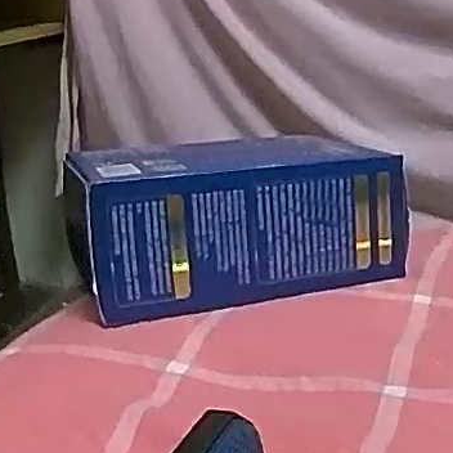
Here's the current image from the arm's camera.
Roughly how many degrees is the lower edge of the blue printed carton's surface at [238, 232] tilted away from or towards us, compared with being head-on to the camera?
Away by 10°.

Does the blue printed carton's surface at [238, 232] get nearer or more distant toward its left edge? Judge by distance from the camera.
Nearer.

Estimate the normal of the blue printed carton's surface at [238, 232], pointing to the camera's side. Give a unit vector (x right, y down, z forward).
[0.27, 0.15, -0.95]

